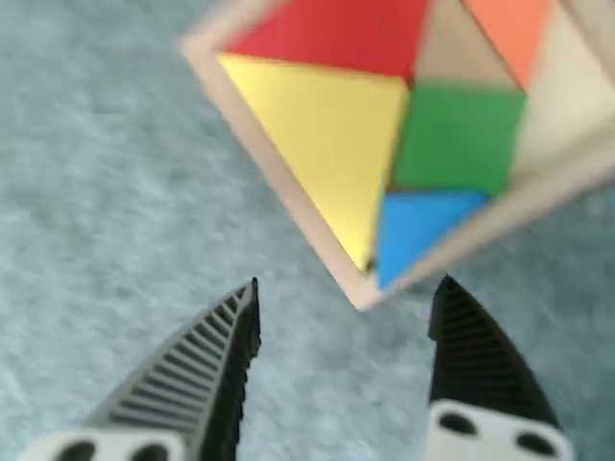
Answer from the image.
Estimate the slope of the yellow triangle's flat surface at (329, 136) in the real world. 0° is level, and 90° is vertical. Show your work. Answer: Normal (right, down, forward): x=-0.21, y=0.18, z=-0.96
Up: x=-0.20, y=0.18, z=-0.96
Result: 1°.
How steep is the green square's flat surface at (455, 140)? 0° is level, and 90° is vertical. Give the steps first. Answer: Normal (right, down, forward): x=-0.17, y=0.18, z=-0.97
Up: x=-0.20, y=0.18, z=-0.96
Result: 2°.
